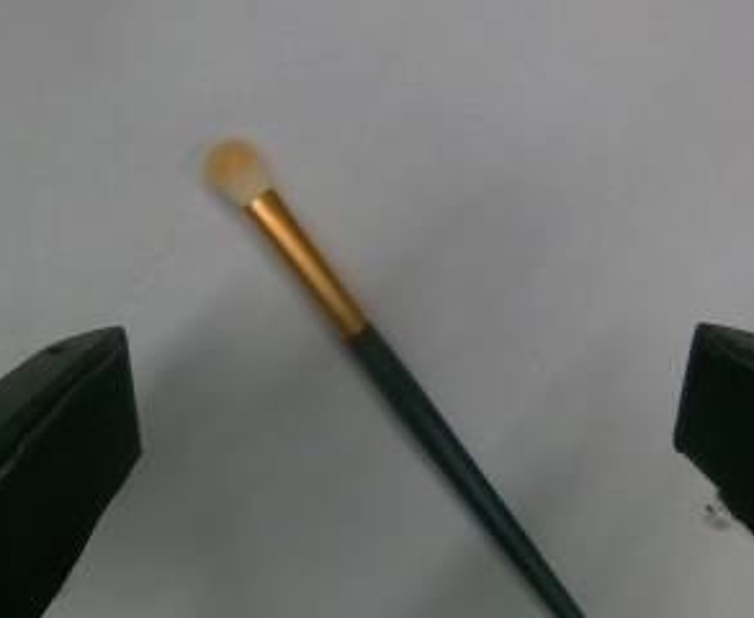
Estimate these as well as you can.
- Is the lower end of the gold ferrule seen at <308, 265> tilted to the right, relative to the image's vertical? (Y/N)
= Y
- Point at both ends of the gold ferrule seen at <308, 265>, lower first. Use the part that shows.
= <358, 331> and <257, 197>
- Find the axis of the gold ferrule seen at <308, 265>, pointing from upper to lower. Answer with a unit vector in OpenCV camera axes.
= x=0.57, y=0.78, z=0.26
